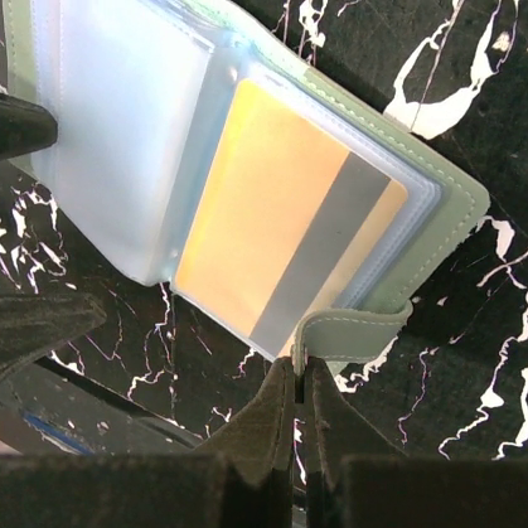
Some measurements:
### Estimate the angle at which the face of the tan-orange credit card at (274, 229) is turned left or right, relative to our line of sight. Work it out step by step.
Normal (right, down, forward): [-0.54, 0.41, -0.73]
Result: 35 deg left

